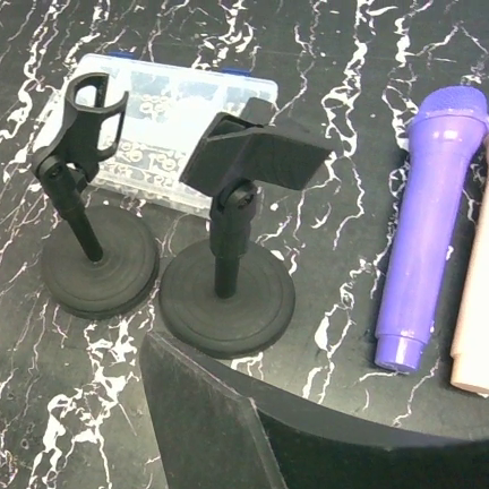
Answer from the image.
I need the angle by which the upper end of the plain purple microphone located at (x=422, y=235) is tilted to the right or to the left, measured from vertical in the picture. 12° to the right
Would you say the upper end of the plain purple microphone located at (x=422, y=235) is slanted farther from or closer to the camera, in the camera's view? farther from the camera
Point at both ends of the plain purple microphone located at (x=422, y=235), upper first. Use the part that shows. (x=454, y=86) and (x=394, y=370)
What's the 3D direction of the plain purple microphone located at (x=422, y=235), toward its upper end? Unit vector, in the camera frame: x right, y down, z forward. [0.21, -0.91, 0.35]
